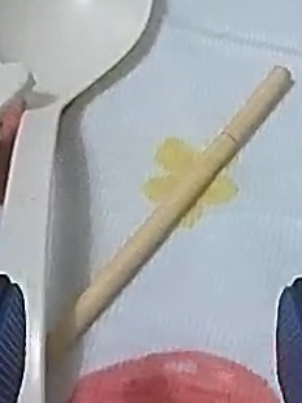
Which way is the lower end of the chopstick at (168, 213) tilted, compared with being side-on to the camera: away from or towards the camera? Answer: towards
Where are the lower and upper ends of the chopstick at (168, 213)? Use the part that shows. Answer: (45, 354) and (289, 70)
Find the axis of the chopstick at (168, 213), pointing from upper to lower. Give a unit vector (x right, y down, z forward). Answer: (-0.62, 0.70, -0.35)
